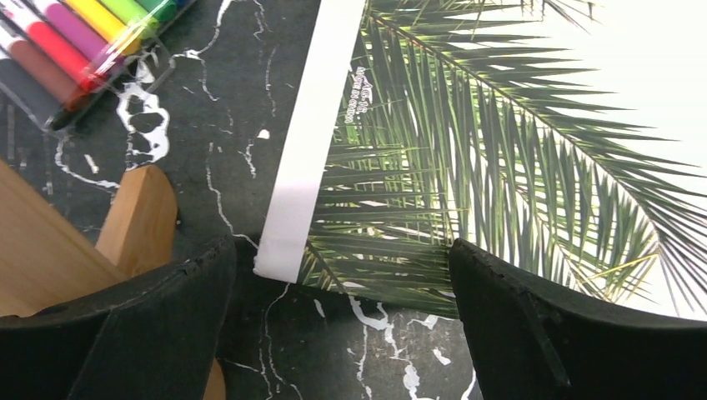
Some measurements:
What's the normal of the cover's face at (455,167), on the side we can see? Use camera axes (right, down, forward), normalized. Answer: x=0.04, y=-0.06, z=-1.00
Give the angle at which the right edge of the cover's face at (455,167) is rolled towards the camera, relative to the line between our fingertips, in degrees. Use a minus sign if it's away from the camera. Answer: -1
